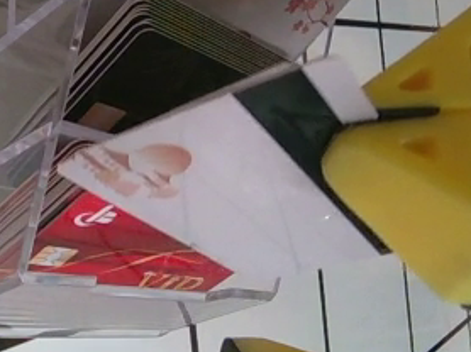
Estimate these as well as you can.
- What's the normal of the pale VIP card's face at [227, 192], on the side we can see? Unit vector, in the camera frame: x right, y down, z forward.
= [0.03, 0.83, -0.56]
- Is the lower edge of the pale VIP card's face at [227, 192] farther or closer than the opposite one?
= farther
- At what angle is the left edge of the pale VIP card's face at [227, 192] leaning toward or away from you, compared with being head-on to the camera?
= 2 degrees toward
